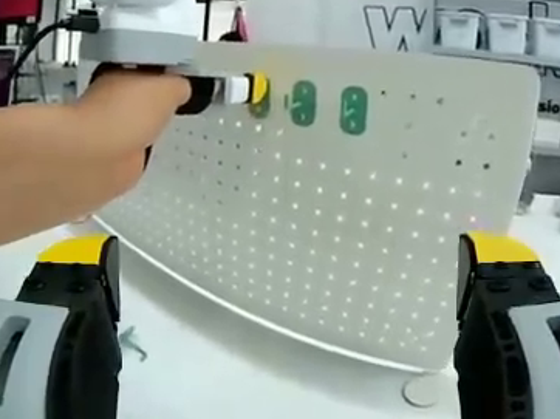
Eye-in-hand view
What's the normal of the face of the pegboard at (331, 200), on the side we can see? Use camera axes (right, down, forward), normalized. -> [-0.50, 0.37, -0.79]
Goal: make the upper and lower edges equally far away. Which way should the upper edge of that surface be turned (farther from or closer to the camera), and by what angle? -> Turn it 22 degrees farther from the camera
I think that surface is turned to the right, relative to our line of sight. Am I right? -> No
